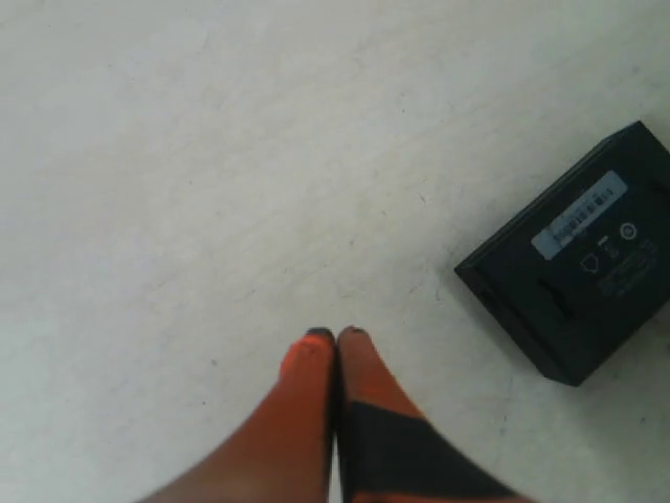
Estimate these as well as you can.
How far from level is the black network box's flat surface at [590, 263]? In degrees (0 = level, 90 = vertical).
1°
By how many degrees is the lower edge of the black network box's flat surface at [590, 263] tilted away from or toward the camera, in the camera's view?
toward the camera by 5°
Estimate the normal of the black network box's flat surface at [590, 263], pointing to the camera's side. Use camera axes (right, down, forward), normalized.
(0.06, -0.10, -0.99)
